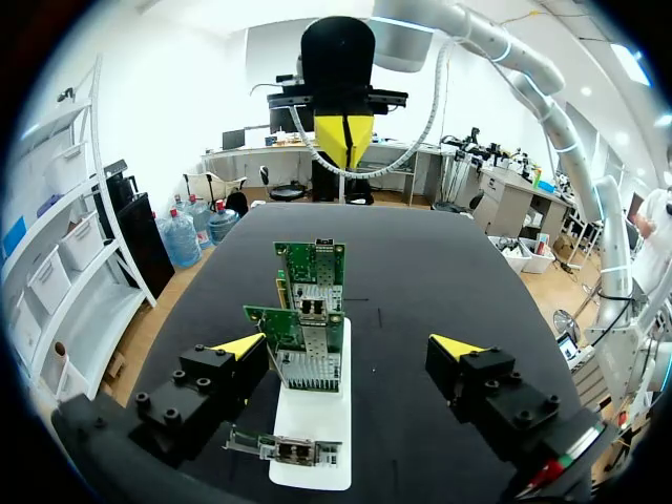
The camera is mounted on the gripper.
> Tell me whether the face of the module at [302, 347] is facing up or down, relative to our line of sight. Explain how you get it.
Normal (right, down, forward): [-0.06, 0.54, -0.84]
Result: Down.
